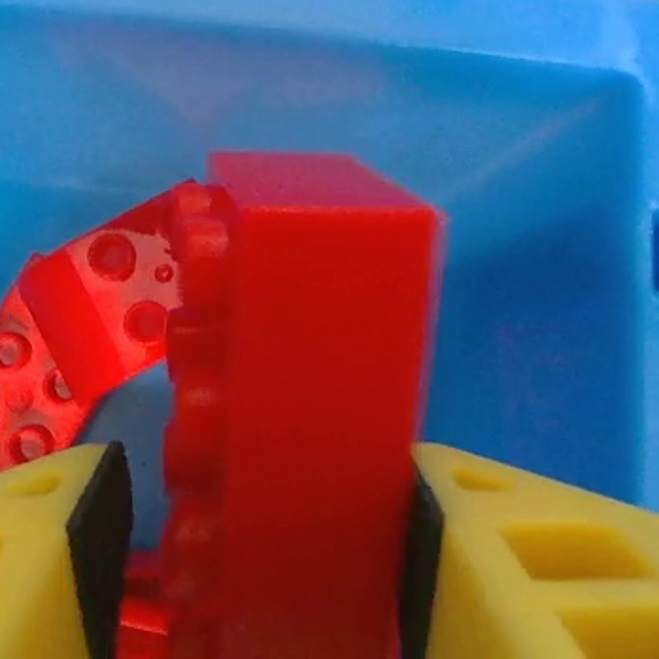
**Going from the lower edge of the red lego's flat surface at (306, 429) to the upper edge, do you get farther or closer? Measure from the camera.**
Closer

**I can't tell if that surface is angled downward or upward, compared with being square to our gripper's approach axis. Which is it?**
Up

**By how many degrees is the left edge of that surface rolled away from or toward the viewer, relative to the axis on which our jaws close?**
Toward by 4 degrees

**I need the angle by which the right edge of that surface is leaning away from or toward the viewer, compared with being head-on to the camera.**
Away by 8 degrees

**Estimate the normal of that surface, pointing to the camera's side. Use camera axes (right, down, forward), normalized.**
[0.16, 0.30, -0.94]

